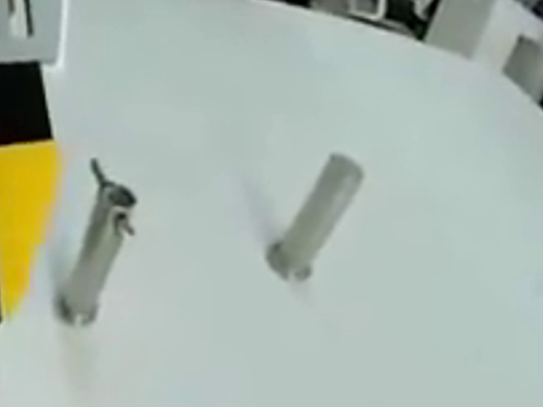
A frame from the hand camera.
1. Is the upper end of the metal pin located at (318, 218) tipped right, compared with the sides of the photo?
Yes.
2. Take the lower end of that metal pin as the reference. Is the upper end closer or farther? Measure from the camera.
Closer.
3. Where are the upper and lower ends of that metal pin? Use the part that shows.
(351, 160) and (282, 274)
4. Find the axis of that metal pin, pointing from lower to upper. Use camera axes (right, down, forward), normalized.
(0.43, -0.74, -0.51)
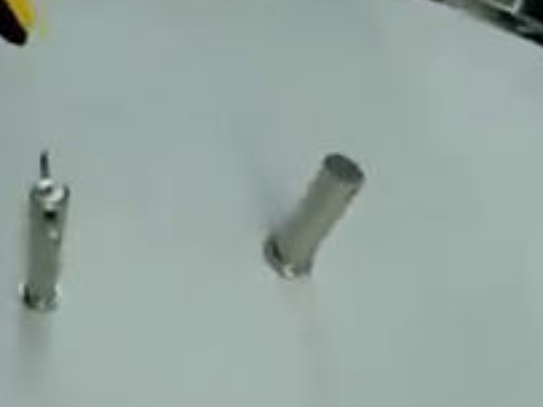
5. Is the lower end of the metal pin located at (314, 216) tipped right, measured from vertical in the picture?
No.
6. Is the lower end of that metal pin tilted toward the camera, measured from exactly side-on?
No.
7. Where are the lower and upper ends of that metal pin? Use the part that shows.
(276, 271) and (352, 160)
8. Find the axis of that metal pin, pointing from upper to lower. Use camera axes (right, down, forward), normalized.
(-0.39, 0.66, 0.65)
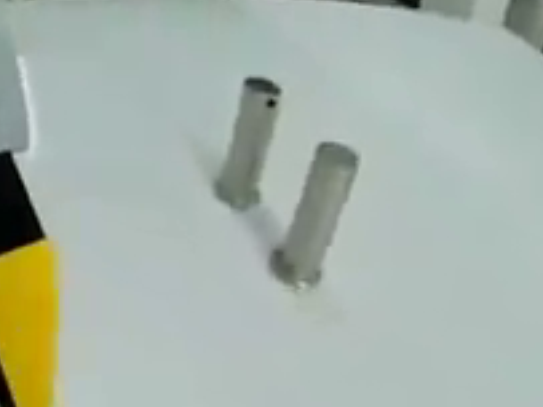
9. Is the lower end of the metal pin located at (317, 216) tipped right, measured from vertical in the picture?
No.
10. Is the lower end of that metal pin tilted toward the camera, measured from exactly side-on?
No.
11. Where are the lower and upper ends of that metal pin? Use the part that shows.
(288, 284) and (343, 146)
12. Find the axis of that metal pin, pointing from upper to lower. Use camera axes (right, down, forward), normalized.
(-0.29, 0.79, 0.54)
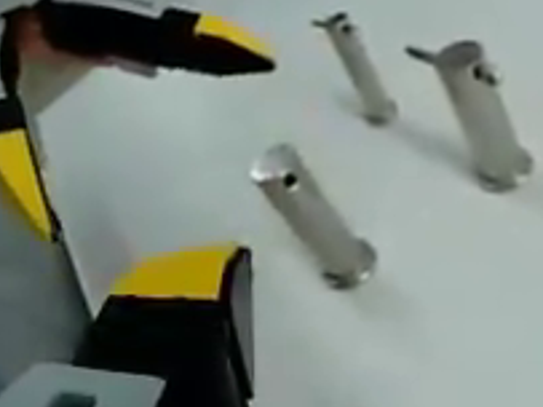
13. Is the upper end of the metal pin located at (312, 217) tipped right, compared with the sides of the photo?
No.
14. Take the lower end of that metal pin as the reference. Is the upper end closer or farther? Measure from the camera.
Closer.
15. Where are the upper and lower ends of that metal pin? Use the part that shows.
(264, 151) and (364, 281)
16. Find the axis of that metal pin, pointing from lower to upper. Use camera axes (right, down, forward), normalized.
(-0.50, -0.64, -0.58)
